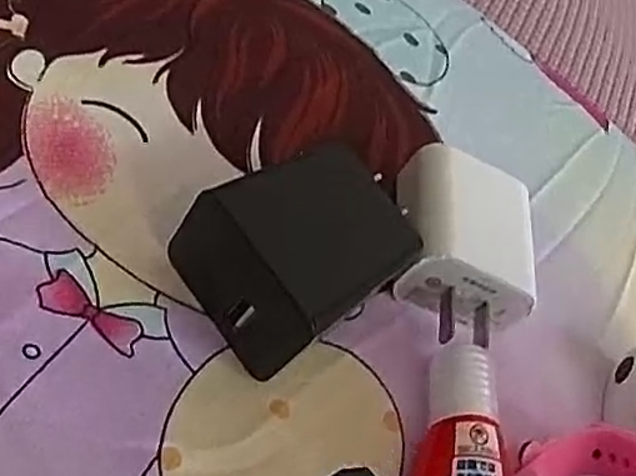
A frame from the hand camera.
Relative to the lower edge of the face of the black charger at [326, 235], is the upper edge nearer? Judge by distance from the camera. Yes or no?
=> No
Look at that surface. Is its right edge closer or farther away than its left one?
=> Farther away
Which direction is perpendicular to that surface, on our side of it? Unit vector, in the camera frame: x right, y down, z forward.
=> [0.50, -0.53, -0.68]
